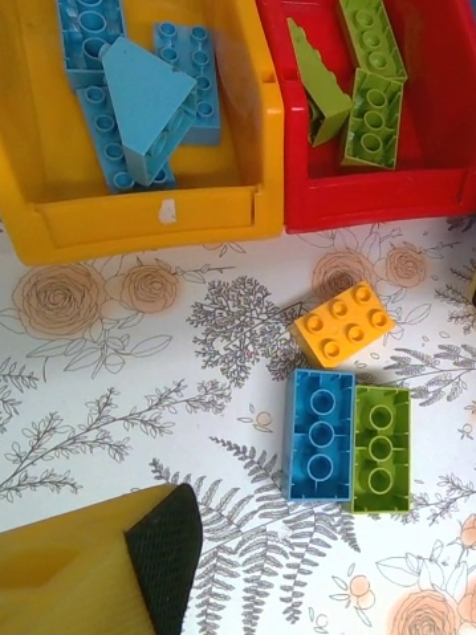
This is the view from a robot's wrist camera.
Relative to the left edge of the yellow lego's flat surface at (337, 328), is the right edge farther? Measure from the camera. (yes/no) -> Yes.
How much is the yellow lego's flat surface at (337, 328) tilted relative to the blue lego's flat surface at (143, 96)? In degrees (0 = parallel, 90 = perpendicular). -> 1 degree.
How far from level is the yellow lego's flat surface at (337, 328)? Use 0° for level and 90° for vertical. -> 1 degree.
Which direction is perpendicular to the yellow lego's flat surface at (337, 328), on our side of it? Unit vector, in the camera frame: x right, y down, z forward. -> x=0.07, y=-0.25, z=-0.97
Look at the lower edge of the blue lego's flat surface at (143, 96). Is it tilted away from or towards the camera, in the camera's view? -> Towards the camera.
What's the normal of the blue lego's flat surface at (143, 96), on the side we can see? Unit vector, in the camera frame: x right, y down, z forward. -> x=0.07, y=-0.23, z=-0.97
